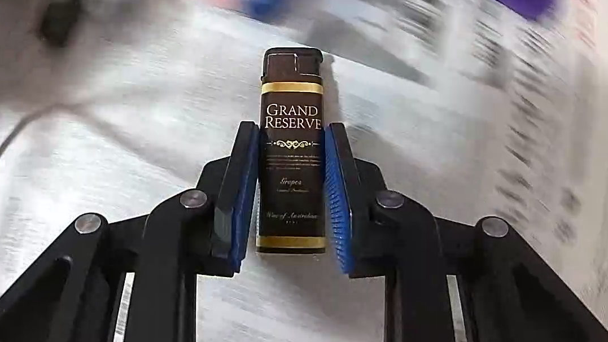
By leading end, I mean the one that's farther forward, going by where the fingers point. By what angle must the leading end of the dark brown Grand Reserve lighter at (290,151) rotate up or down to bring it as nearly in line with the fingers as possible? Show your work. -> Ends: upper (292,47); lower (289,253)
Axis, lower to upper (right, down, forward): [0.01, -1.00, 0.07]
Fingers: [-0.03, -0.58, 0.81]
Result: Turn it down by 50°.
